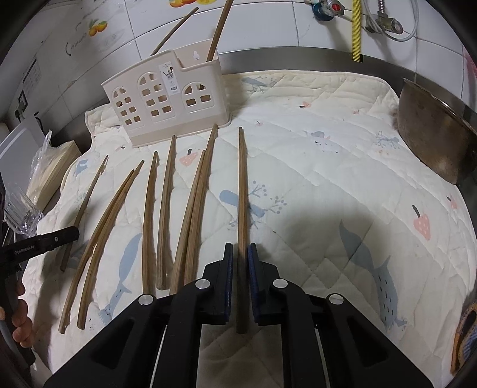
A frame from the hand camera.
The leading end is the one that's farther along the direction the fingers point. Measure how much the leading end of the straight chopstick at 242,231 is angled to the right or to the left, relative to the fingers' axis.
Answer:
1 degree to the right
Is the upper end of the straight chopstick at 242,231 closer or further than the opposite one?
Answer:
Further
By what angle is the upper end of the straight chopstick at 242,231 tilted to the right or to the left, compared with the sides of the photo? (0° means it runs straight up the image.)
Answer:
0 degrees
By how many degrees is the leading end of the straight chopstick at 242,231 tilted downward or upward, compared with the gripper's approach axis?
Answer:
35 degrees upward
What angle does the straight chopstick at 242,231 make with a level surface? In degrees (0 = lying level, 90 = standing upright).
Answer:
0 degrees
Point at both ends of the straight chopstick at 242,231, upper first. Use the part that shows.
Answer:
242,126 and 242,334
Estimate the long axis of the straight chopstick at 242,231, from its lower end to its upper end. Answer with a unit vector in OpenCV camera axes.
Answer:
x=0.02, y=-0.73, z=0.68
